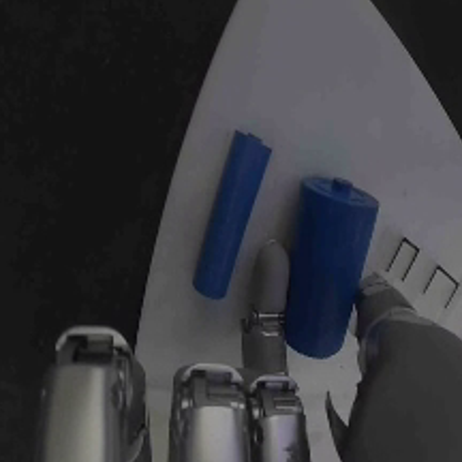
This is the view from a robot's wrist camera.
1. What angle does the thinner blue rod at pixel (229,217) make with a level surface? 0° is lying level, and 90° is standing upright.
1°
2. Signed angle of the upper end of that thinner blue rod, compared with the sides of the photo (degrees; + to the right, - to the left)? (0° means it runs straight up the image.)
16
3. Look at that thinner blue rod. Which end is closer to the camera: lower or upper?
the upper end
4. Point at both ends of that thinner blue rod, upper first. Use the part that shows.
(254,136) and (207,297)
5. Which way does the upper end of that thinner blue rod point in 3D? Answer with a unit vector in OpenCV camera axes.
[0.33, -0.92, -0.23]
